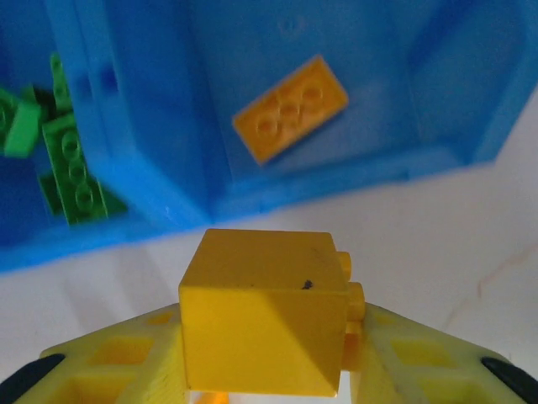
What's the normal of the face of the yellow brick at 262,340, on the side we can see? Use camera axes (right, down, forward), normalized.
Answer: (-0.01, 0.32, -0.95)
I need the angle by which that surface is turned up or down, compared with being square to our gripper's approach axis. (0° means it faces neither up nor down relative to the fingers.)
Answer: up by 8 degrees
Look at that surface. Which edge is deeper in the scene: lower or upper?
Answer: lower
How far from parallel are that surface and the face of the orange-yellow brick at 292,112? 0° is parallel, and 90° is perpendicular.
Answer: 20 degrees
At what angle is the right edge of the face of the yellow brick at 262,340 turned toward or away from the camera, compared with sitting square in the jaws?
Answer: toward by 1 degree
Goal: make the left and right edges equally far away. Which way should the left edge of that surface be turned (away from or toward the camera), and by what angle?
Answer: turn it toward the camera by 2 degrees
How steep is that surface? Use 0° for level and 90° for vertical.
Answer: 16 degrees
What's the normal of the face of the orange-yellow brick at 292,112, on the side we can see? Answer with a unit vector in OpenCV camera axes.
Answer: (-0.14, 0.00, -0.99)
